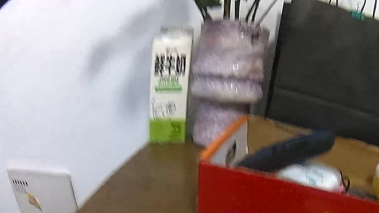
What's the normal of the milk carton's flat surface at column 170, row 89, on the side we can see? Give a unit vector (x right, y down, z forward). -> (-0.06, 0.16, -0.99)
